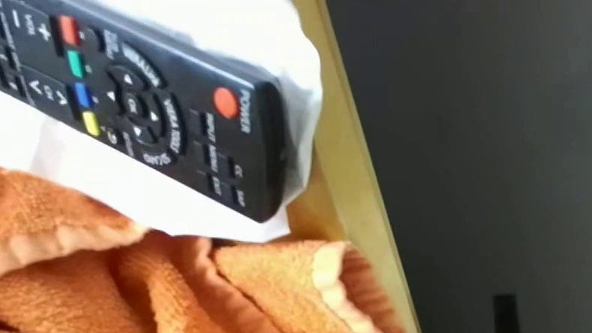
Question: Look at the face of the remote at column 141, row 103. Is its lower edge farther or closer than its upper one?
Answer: Farther

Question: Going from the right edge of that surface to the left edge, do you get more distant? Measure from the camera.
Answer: Yes

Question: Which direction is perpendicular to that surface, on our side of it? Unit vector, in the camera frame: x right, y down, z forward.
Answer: x=-0.65, y=0.34, z=-0.68

